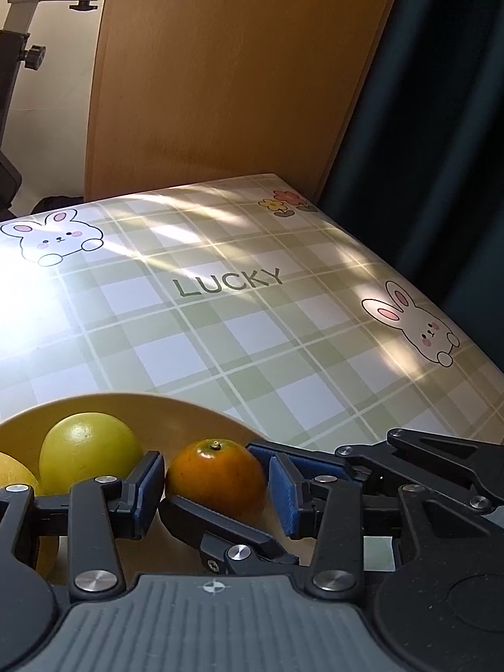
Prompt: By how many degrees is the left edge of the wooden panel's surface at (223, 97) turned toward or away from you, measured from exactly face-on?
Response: 4 degrees toward

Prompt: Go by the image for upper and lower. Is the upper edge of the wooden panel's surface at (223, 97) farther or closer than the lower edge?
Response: closer

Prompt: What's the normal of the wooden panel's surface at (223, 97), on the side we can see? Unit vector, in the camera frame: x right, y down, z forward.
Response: (0.12, 0.74, -0.66)

